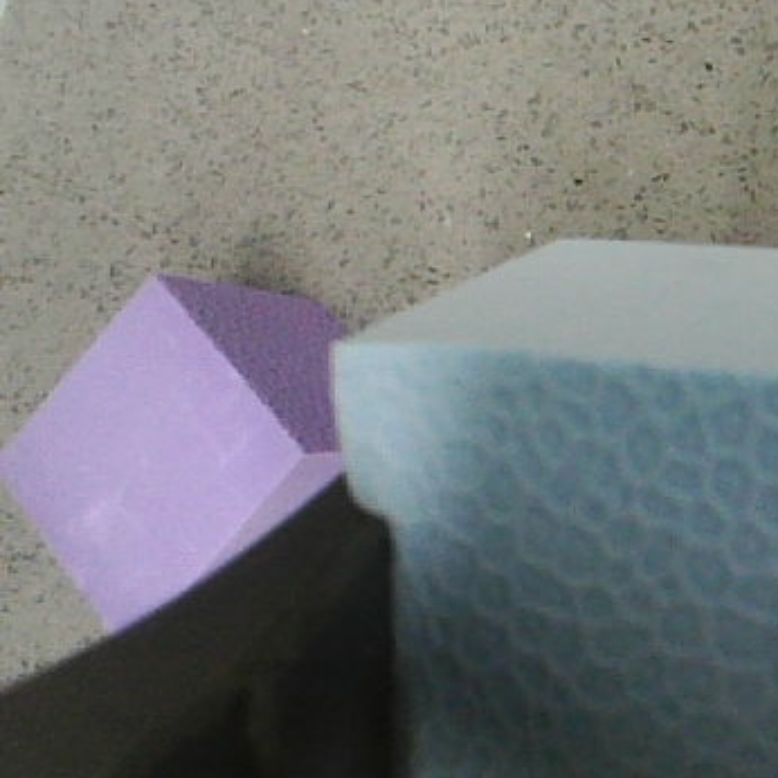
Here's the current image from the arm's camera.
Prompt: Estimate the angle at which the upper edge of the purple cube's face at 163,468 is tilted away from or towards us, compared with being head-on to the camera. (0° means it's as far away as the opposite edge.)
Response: 1 degree away from us

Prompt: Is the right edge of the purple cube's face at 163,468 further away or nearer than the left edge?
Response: Nearer

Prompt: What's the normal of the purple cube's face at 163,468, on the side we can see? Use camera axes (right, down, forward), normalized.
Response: [-0.53, -0.06, -0.84]

